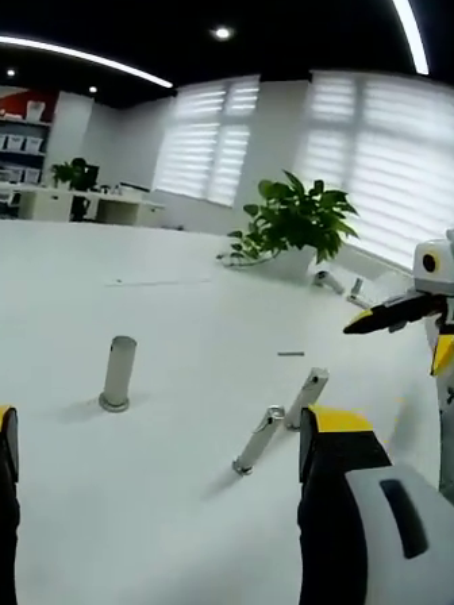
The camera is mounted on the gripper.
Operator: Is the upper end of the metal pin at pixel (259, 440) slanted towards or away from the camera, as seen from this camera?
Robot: Towards
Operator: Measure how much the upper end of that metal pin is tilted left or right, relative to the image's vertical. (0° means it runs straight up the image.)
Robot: 32° right
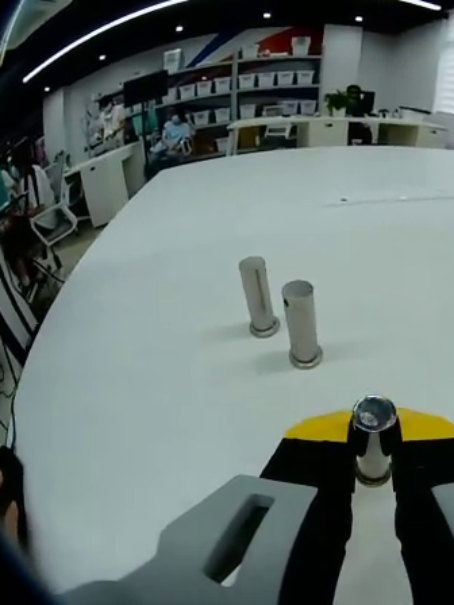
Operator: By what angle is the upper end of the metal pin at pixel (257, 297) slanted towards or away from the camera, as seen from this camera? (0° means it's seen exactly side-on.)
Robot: 38° towards
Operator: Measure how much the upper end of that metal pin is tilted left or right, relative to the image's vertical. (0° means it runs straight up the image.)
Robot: 11° left
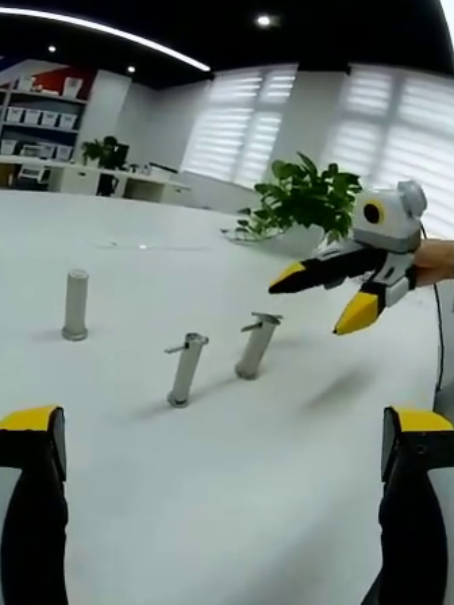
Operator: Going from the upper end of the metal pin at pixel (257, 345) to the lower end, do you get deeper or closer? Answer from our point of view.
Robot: Deeper
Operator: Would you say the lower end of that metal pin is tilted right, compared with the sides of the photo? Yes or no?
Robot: No
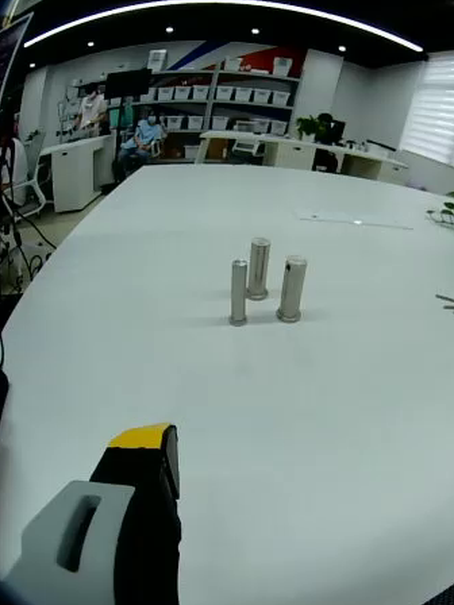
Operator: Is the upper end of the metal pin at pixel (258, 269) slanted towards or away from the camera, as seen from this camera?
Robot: Towards
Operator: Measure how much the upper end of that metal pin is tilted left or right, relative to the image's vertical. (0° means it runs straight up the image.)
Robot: 5° right
